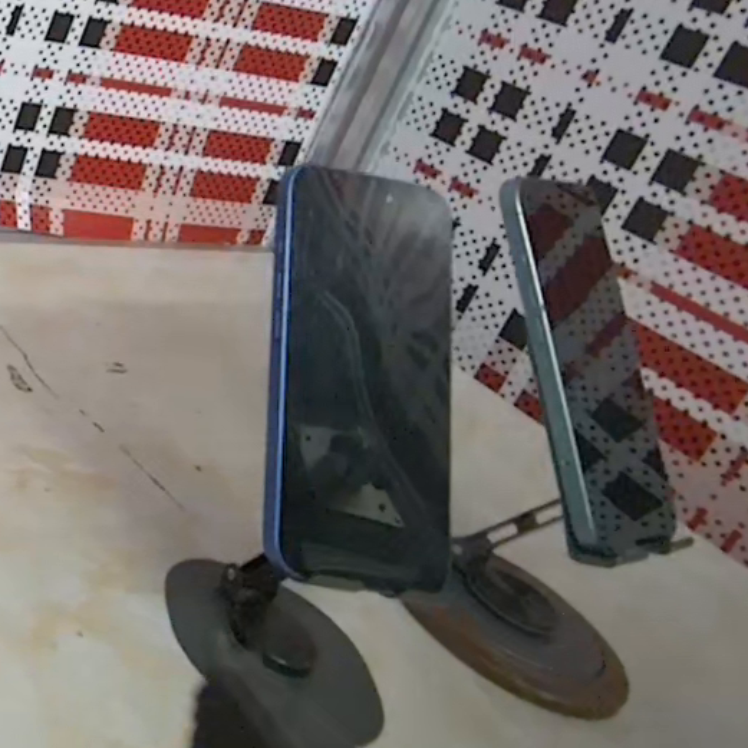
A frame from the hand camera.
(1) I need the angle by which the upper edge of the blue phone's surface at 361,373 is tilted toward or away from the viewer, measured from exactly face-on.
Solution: away by 2°
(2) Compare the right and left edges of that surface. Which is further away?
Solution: right
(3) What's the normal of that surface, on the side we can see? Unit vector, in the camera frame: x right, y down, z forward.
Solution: x=0.66, y=-0.03, z=-0.75
